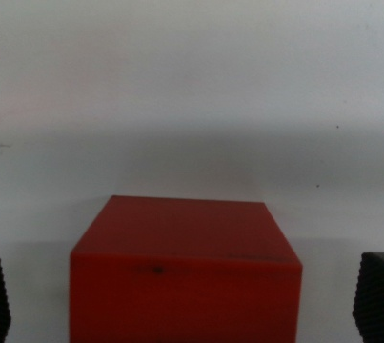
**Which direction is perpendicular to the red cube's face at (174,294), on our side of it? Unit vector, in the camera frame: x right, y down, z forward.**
x=0.04, y=0.16, z=-0.99

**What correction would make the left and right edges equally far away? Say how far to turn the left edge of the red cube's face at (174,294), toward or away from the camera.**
0 degrees.

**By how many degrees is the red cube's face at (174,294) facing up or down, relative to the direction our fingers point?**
Up by 11 degrees.

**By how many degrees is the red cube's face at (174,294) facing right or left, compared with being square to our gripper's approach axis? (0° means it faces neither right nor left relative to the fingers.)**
Left by 1 degree.

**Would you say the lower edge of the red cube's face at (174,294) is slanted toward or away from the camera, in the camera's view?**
Away.

